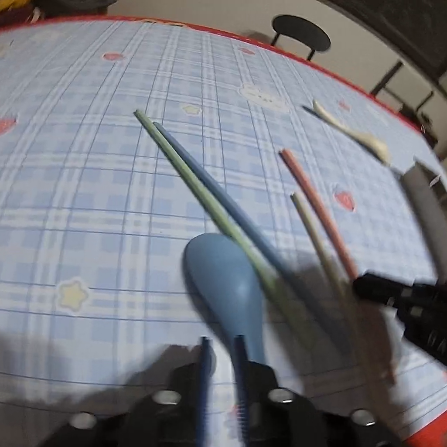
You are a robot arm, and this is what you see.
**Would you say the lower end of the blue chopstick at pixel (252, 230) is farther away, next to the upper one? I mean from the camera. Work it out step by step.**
Ends: lower (342, 346); upper (152, 123)
Axis, upper to lower (right, down, forward): (0.63, 0.75, -0.23)
Result: no

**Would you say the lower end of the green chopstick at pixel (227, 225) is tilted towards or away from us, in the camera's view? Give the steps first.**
Ends: lower (314, 347); upper (135, 110)
Axis, upper to lower (right, down, forward): (0.58, 0.77, -0.27)
Result: towards

